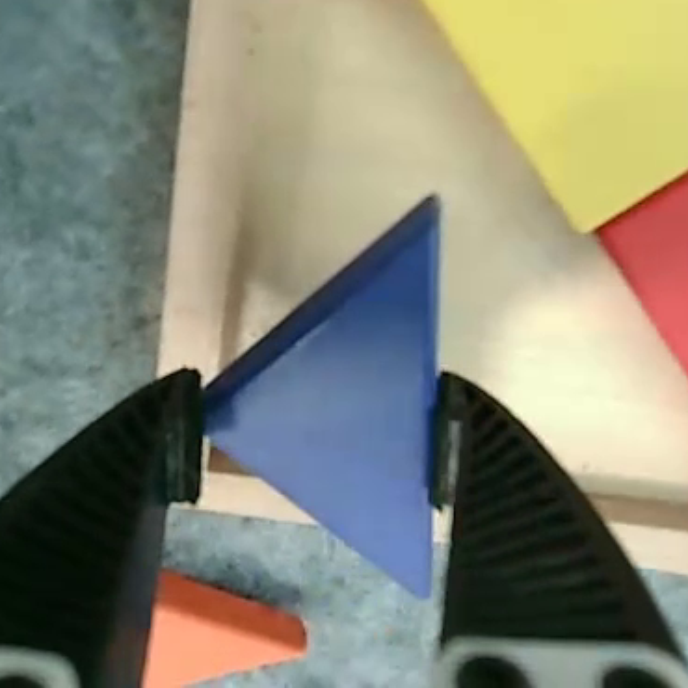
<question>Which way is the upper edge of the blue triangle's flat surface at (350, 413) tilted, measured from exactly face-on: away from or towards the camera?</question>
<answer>Towards</answer>
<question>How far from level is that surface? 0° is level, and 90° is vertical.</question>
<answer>1 deg</answer>
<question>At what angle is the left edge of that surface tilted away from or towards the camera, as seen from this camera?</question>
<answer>Towards by 2 deg</answer>
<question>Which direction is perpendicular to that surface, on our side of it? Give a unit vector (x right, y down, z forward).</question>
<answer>(0.03, 0.52, -0.86)</answer>
